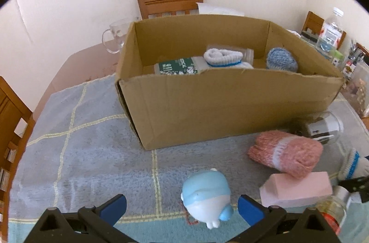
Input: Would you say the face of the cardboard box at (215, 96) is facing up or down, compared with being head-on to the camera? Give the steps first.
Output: Normal (right, down, forward): x=0.15, y=0.75, z=-0.64
Result: down
